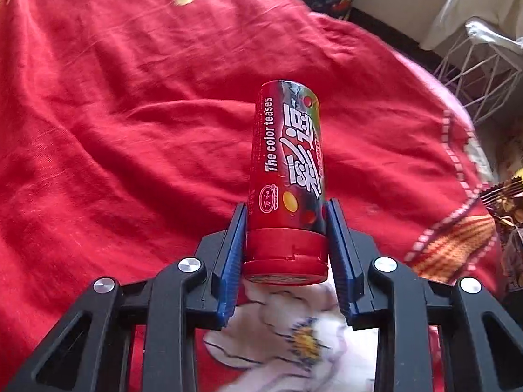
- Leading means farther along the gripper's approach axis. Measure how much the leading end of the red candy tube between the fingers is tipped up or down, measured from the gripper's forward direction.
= up by 43°
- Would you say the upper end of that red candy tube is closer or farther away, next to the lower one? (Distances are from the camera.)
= farther away
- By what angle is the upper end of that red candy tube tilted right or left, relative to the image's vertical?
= right by 3°
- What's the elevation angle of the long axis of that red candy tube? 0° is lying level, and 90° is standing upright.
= 7°
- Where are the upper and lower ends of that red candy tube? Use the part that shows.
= <291, 80> and <282, 286>
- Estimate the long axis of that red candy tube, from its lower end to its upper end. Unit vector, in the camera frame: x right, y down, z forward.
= (0.08, -0.93, 0.36)
